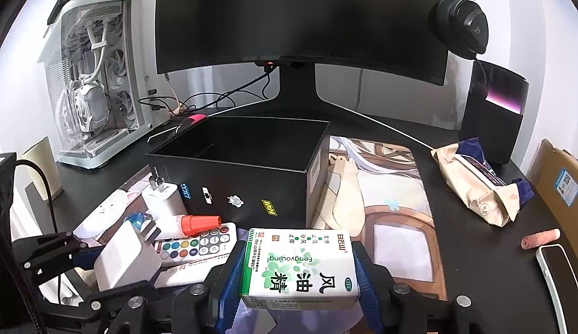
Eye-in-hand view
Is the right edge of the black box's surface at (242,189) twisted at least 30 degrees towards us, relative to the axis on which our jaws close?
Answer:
no
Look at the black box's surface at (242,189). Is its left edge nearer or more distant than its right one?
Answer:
more distant
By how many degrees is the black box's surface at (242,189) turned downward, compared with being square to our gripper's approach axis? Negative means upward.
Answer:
21
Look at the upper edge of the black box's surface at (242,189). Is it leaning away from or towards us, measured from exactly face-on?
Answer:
towards
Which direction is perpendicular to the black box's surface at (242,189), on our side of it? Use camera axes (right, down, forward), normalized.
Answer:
x=-0.31, y=0.47, z=-0.83
